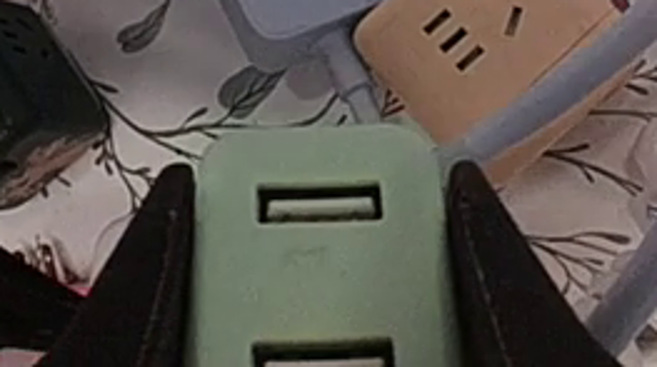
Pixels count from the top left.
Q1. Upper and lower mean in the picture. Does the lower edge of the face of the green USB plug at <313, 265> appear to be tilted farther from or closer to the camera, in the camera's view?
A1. closer

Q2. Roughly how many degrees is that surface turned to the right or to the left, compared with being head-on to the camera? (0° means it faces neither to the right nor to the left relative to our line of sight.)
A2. 0°

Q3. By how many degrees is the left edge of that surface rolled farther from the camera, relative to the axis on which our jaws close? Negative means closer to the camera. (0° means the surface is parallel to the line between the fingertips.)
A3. -1

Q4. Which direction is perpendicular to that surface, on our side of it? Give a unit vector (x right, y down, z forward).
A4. [0.01, -0.41, -0.91]

